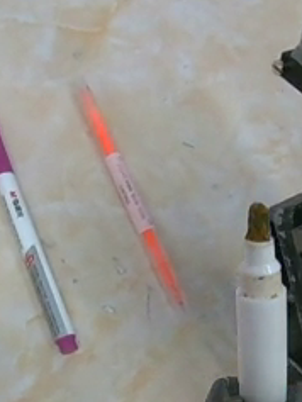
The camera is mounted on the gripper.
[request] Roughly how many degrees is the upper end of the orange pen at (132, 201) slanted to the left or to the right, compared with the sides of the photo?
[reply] left by 25°
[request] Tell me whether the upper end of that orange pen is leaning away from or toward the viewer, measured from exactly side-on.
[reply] away
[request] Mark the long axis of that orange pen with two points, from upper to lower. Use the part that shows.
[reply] (79, 87) and (181, 308)
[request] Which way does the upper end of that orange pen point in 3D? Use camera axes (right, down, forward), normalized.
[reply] x=-0.39, y=-0.86, z=0.33
